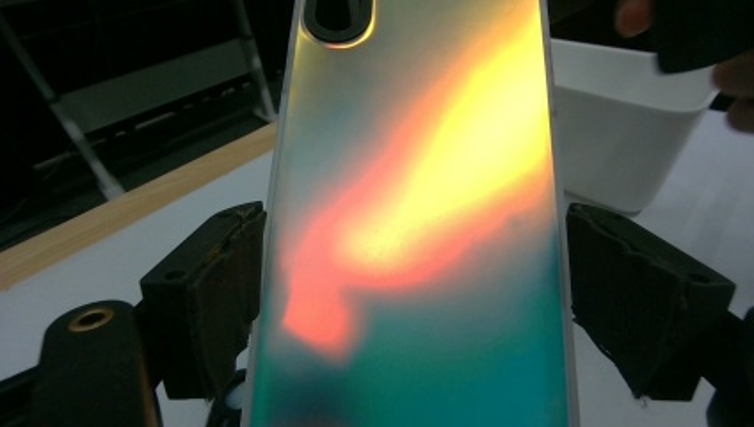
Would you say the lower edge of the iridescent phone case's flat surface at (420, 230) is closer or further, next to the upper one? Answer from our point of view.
closer
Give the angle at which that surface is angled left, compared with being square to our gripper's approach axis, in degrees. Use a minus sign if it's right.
3
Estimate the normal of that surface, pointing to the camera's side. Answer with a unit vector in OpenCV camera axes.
x=-0.04, y=-0.22, z=-0.98
